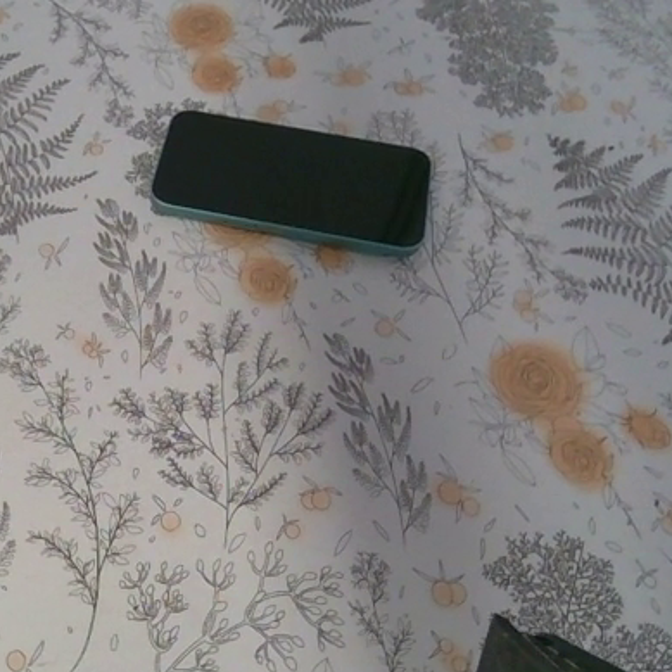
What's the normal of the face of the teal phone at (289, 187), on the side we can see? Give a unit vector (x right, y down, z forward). (0.22, -0.49, -0.84)
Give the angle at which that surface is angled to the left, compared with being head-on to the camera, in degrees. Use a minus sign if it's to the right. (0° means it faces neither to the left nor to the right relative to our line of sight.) -12
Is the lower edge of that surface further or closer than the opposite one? Closer
